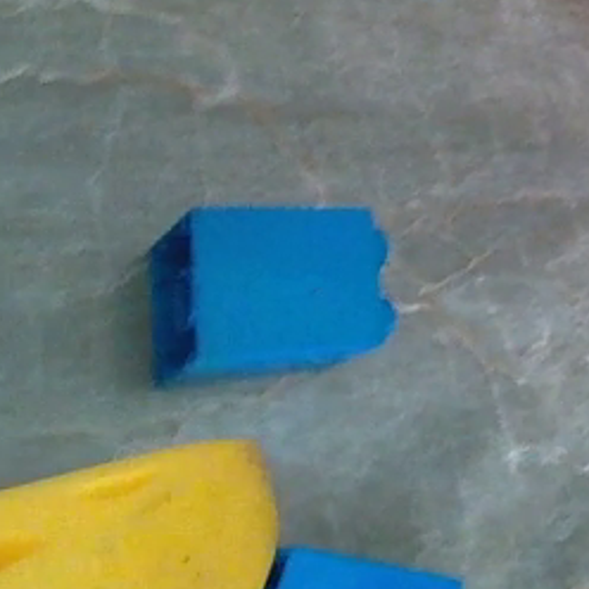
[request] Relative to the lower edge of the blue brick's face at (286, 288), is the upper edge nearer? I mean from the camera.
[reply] No
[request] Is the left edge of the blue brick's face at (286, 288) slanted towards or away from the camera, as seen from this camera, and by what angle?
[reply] Towards the camera by 20 degrees
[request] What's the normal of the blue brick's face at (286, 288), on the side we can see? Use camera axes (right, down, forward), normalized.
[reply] [0.34, -0.19, -0.92]
